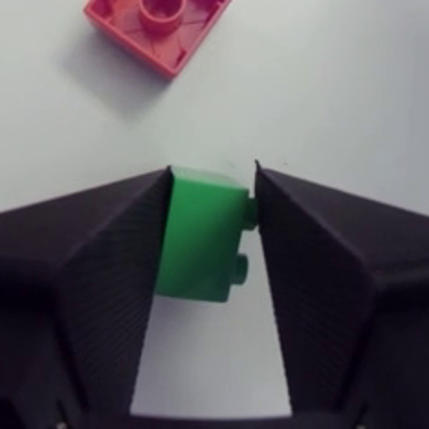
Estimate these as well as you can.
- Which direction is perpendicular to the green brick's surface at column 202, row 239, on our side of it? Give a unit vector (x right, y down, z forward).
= x=0.09, y=0.30, z=-0.95
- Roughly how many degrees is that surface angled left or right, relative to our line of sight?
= 4° right
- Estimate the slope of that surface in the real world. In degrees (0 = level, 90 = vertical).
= 6°
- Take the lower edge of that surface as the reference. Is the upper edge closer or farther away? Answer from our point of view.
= closer
